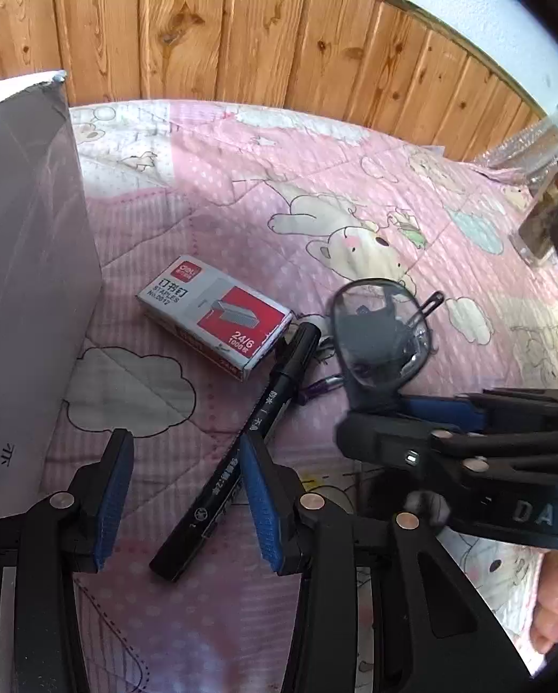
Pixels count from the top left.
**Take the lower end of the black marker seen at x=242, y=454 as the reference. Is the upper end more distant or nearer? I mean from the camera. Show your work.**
Ends: upper x=313, y=324; lower x=159, y=575
Axis, lower to upper (right, down, forward): [0.43, -0.76, 0.48]
Result: More distant

